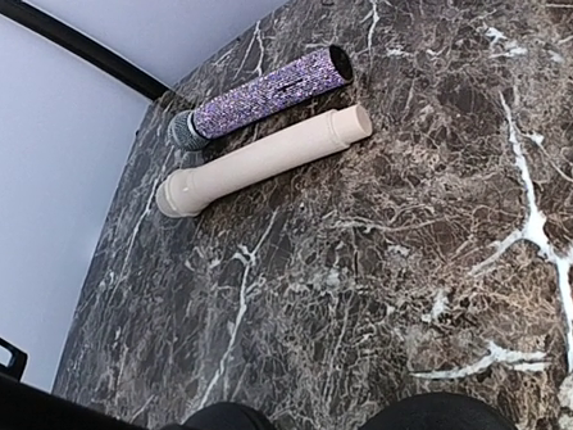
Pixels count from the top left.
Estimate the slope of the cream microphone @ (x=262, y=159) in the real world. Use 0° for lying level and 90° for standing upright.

3 degrees

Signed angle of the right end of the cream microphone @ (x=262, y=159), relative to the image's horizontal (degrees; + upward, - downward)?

23

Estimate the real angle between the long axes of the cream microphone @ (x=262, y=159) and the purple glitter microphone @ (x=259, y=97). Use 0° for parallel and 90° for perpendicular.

6 degrees

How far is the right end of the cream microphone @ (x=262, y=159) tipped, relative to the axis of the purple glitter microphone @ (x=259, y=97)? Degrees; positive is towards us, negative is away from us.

-6

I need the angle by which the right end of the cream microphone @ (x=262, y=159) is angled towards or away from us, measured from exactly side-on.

38 degrees towards

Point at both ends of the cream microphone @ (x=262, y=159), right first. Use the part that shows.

(x=369, y=117) and (x=158, y=206)

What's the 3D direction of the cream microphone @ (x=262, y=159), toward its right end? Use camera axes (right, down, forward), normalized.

[0.79, -0.24, -0.57]

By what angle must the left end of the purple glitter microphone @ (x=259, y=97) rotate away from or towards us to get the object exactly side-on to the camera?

turn it 40 degrees towards us

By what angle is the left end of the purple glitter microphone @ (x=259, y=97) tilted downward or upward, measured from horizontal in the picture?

26 degrees down

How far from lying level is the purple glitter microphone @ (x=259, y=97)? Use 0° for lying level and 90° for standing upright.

1 degree

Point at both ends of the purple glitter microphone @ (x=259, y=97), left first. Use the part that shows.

(x=174, y=143) and (x=348, y=57)

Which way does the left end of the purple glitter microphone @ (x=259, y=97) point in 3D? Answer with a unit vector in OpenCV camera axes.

[-0.75, 0.17, 0.64]

